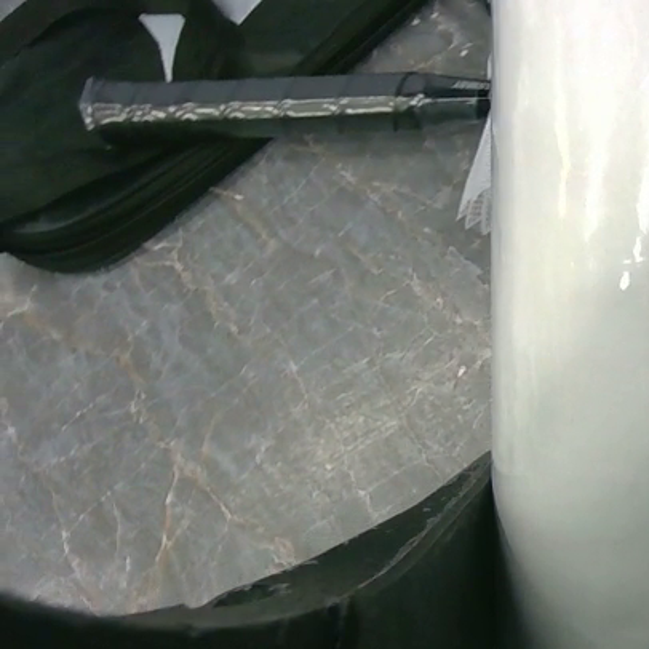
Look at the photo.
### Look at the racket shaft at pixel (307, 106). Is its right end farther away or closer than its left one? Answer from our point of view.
closer

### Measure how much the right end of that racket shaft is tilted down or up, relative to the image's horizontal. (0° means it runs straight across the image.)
up by 3°

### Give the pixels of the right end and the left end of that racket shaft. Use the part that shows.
(490, 96) and (82, 117)

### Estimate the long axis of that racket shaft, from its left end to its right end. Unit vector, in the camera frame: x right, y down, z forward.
x=0.89, y=-0.06, z=-0.45

